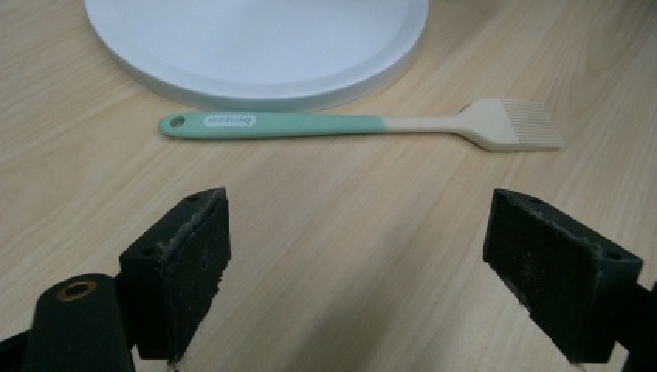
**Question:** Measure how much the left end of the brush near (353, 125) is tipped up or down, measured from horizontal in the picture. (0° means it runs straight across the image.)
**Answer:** 0°

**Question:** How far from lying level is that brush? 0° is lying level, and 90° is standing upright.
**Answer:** 0°

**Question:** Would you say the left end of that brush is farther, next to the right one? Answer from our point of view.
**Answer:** no

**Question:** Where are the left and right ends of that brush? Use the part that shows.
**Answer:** (158, 126) and (564, 124)

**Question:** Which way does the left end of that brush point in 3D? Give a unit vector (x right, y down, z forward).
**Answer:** [-0.99, 0.03, -0.11]

